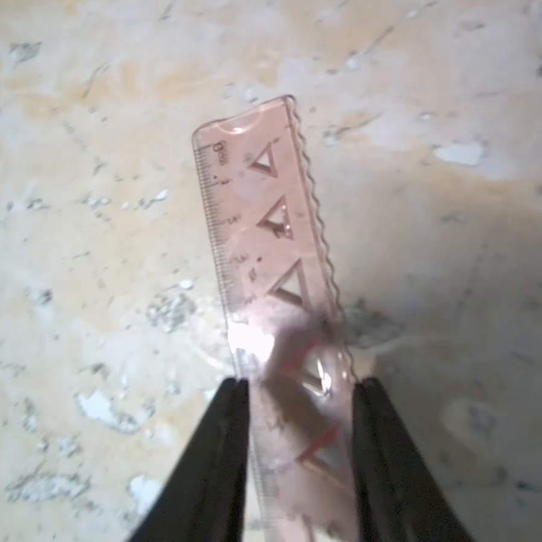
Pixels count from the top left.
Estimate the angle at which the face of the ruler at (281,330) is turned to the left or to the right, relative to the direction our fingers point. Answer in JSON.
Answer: {"direction": "left", "degrees": 21}
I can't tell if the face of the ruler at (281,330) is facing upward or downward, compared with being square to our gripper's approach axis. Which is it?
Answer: up
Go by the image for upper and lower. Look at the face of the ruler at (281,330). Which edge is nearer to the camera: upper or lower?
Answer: the upper edge
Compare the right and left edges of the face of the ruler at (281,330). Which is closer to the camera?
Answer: the right edge
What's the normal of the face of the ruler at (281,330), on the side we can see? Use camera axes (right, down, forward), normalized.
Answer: x=-0.37, y=0.17, z=-0.91
